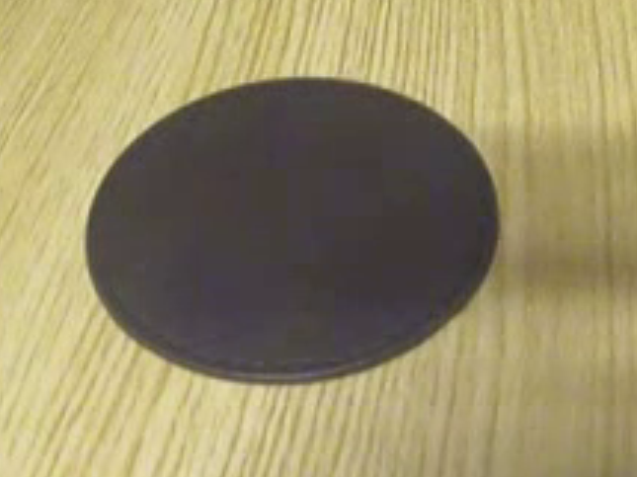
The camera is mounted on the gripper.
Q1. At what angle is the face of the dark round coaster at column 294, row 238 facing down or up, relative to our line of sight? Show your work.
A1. Normal (right, down, forward): (-0.08, -0.63, -0.77)
Result: 39 degrees up

